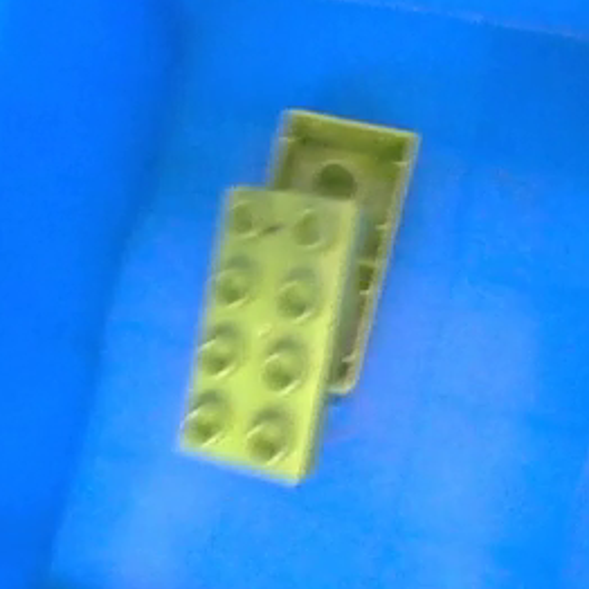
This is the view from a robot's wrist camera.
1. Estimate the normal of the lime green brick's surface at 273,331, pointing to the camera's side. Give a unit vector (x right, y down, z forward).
(-0.28, -0.06, -0.96)
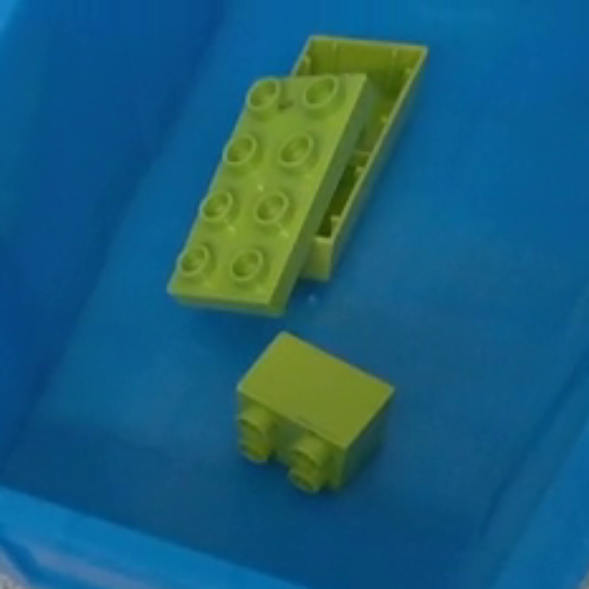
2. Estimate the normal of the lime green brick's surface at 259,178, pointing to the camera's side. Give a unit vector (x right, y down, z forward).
(-0.29, -0.44, -0.85)
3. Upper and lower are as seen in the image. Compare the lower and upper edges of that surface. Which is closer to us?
Lower.
